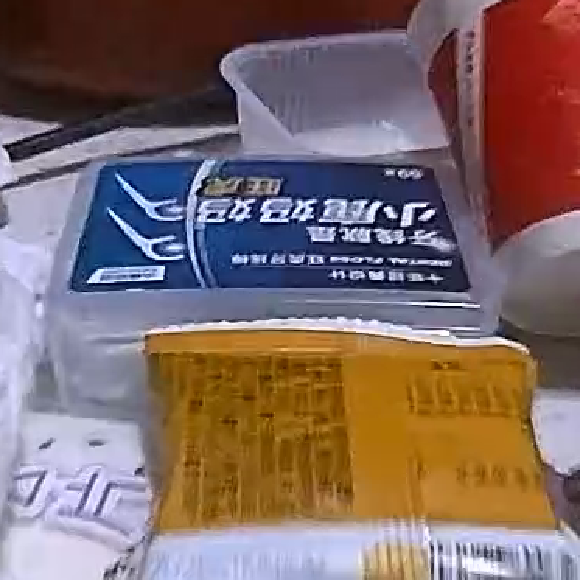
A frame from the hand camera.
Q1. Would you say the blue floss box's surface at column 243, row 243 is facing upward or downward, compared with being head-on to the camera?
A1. Upward.

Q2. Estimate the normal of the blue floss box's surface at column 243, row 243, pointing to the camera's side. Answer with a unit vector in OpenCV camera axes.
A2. x=0.01, y=-0.80, z=-0.60

